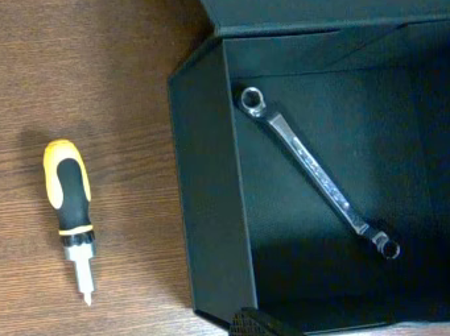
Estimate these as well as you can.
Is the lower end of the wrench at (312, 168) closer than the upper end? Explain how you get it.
Ends: lower (389, 261); upper (246, 87)
Axis, upper to lower (right, down, forward): x=0.59, y=0.78, z=0.21
Result: no
